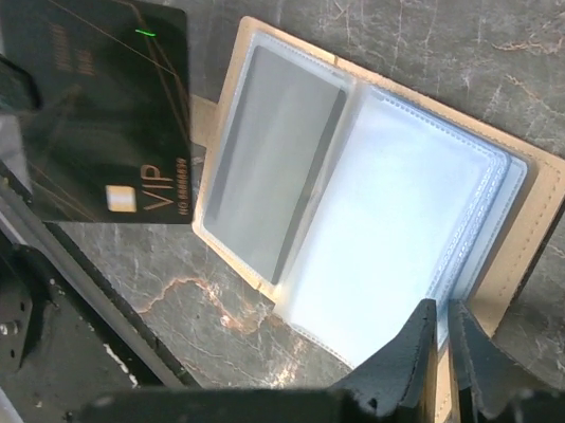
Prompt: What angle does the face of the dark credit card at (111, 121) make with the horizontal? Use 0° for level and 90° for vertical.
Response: 58°

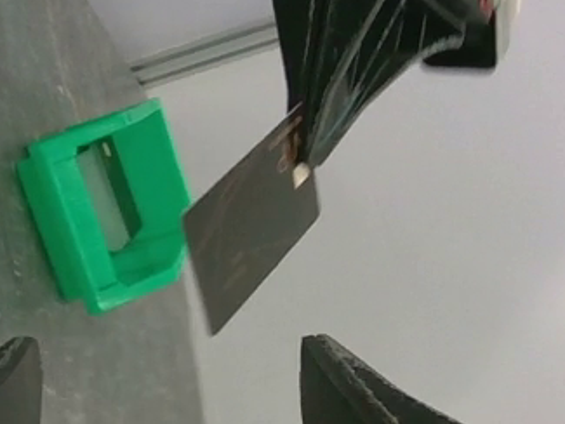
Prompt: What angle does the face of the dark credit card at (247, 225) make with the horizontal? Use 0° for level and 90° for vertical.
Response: 37°

